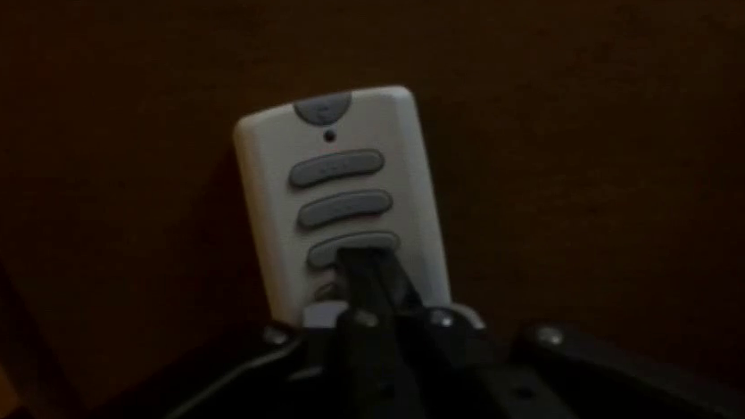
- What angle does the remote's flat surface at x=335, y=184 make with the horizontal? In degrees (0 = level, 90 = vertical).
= 7 degrees
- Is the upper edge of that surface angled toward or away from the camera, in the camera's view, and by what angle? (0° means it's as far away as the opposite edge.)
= 5 degrees away
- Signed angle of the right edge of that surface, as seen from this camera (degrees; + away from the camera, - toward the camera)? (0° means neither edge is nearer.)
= 7
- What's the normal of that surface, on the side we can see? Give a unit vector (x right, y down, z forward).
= (0.18, -0.05, -0.98)
